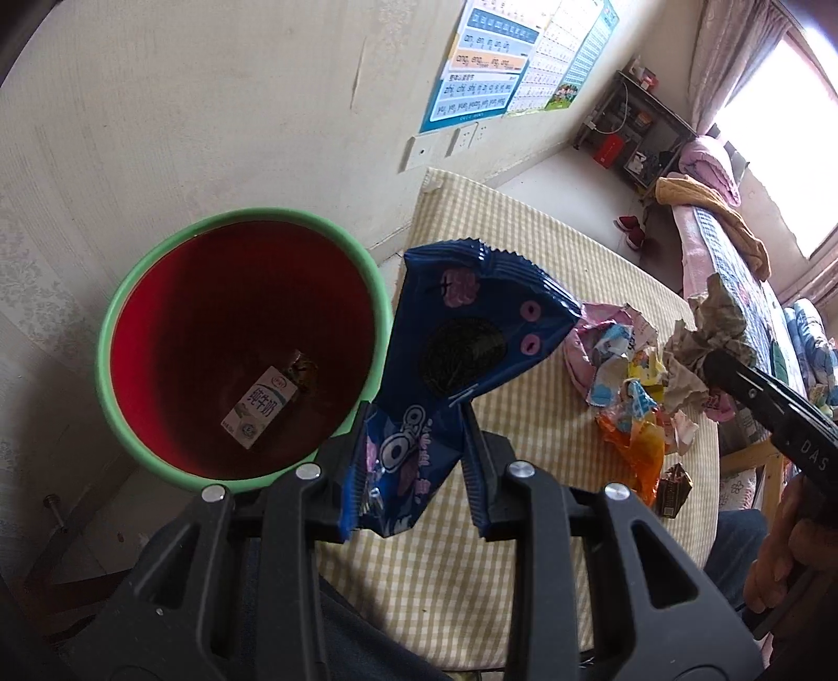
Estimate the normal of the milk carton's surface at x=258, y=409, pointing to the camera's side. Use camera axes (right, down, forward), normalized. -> x=0.30, y=-0.42, z=-0.86
